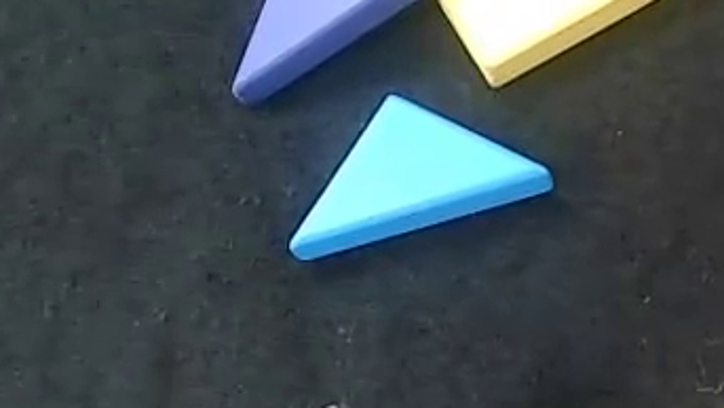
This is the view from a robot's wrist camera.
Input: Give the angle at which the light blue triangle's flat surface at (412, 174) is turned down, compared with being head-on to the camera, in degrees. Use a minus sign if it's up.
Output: -23
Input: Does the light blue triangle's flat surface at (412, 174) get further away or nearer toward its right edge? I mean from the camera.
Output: Nearer.
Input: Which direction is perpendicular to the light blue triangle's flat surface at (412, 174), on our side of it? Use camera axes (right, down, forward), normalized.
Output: (-0.28, -0.36, -0.89)
